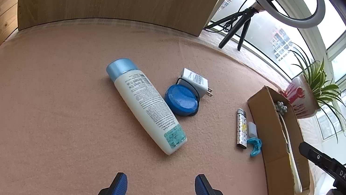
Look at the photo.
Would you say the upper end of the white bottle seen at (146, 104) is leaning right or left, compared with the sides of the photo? Left
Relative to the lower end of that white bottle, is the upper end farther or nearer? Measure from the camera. Farther
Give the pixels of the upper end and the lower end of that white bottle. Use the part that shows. (115, 60) and (178, 149)
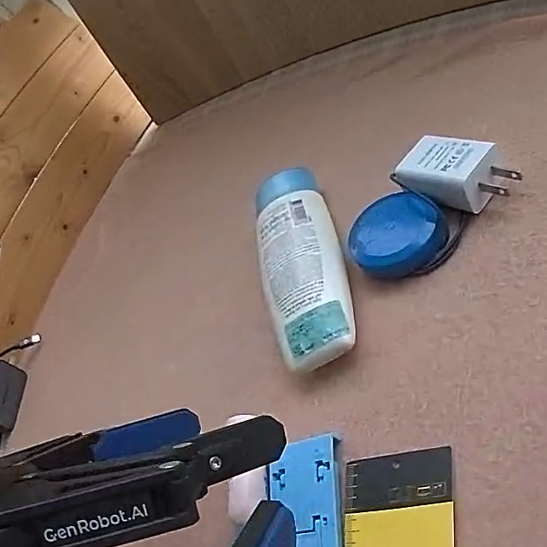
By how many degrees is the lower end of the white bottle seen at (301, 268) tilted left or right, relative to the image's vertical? Right by 12°
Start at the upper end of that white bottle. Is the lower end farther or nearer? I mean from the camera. Nearer
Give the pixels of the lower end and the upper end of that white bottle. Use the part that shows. (322, 367) and (282, 170)
